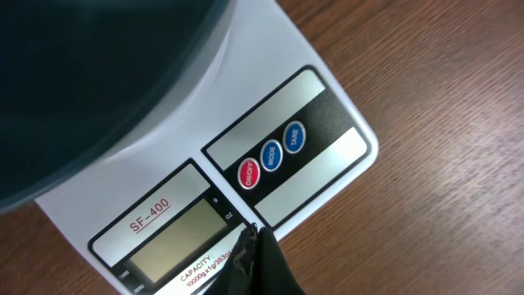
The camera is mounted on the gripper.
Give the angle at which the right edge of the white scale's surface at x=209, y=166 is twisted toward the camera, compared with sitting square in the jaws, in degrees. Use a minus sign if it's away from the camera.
-4

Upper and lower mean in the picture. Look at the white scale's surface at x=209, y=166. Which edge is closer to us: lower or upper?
the upper edge

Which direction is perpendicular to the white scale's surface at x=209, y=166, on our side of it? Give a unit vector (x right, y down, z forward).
[0.08, 0.10, -0.99]

